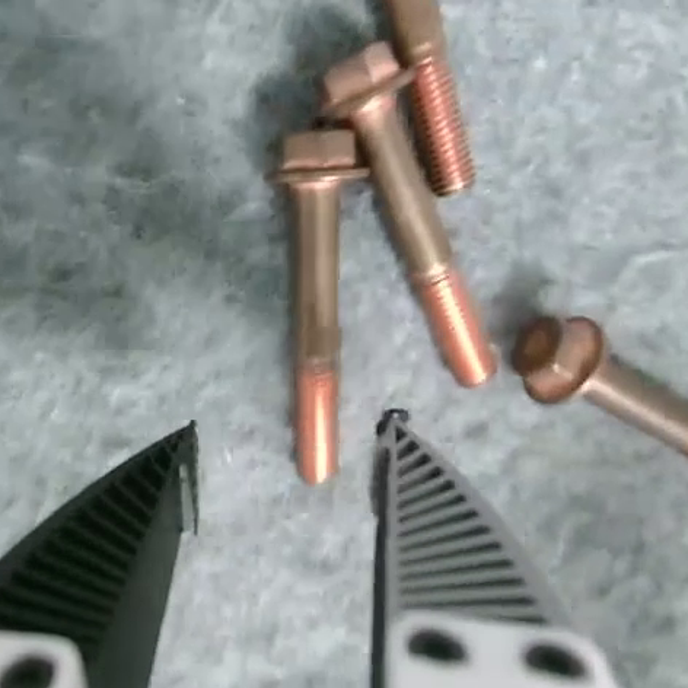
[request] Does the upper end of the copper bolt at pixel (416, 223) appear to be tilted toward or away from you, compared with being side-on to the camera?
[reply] toward me
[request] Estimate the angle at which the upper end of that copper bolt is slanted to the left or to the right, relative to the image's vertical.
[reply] 21 deg to the left
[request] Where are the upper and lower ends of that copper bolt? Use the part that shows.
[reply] (351, 55) and (479, 384)
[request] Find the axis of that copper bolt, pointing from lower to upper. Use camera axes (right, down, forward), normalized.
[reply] x=-0.38, y=-0.86, z=-0.34
